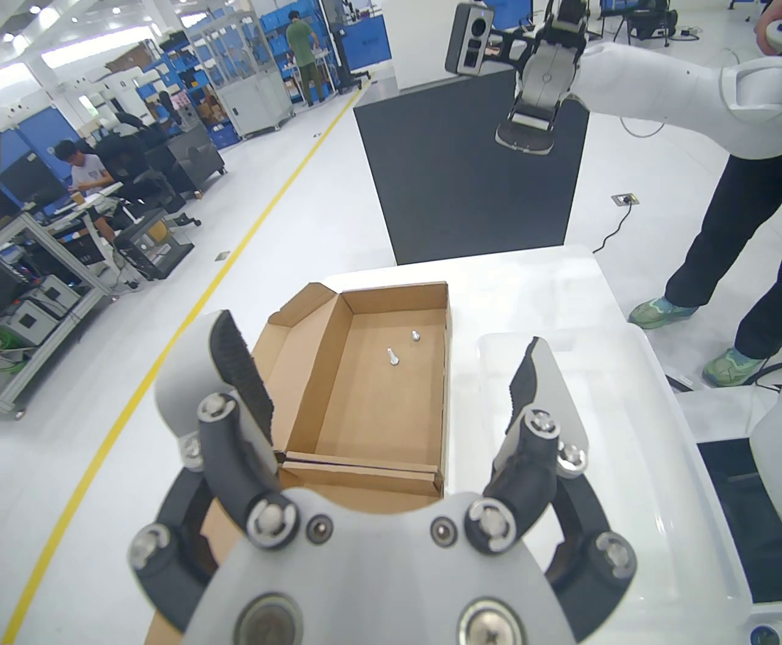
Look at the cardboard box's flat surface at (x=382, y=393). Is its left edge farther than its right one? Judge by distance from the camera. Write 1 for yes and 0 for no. 1
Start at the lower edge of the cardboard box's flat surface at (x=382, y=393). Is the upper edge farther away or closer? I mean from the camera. farther away
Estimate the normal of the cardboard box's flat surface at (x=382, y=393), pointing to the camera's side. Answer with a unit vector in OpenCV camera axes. [-0.25, -0.62, -0.74]
